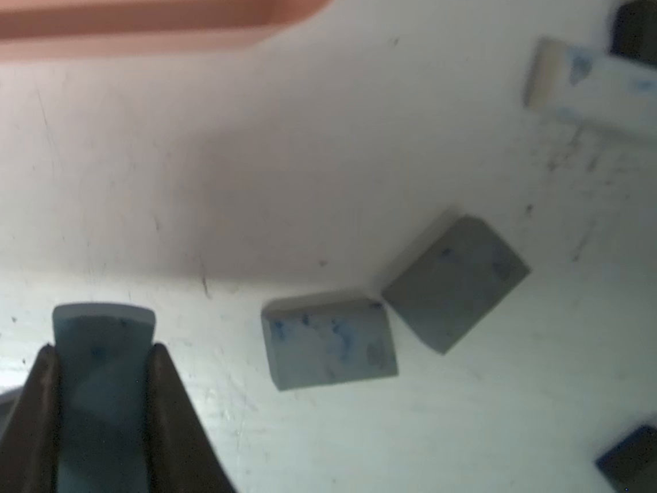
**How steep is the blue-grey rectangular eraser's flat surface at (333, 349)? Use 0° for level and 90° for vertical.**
1 degree

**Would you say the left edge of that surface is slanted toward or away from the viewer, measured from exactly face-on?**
Toward

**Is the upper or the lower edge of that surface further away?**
Lower

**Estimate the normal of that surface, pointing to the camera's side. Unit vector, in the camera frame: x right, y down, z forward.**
(0.41, 0.15, -0.90)

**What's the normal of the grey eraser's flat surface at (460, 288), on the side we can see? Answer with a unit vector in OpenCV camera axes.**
(0.38, 0.14, -0.91)

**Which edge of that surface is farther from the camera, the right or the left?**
Right

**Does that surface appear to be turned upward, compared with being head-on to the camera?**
No

